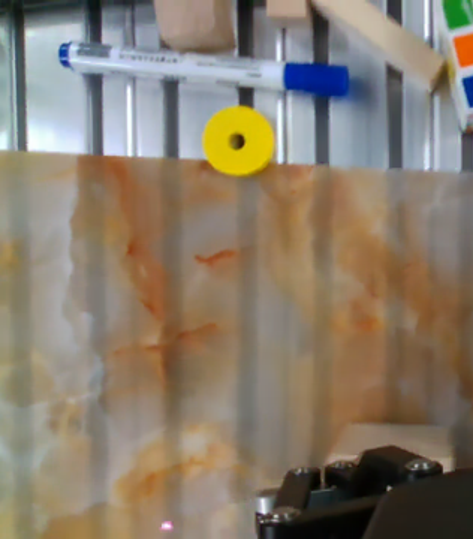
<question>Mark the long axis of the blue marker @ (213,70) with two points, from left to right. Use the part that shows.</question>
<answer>(59,57) and (348,83)</answer>
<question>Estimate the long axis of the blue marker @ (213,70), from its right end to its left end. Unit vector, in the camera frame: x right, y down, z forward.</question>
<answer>[-0.95, -0.07, 0.29]</answer>
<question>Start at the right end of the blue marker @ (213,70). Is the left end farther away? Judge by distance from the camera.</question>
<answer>yes</answer>
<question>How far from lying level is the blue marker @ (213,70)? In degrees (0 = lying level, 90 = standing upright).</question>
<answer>0°</answer>
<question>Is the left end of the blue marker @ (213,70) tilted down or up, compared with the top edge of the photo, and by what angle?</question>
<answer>5° up</answer>
